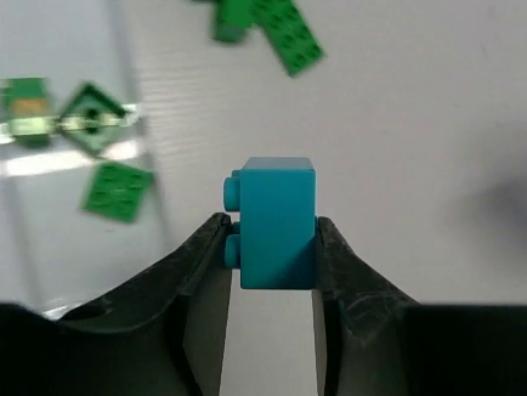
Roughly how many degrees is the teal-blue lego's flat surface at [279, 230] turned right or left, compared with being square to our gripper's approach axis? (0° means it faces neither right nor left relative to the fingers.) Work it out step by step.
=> Normal (right, down, forward): (0.03, 0.22, -0.97)
Fingers: (0.04, -0.81, 0.59)
Result: 7 degrees right
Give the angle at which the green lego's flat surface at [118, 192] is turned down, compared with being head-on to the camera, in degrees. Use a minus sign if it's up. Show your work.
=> Normal (right, down, forward): (0.28, 0.03, -0.96)
Result: 1
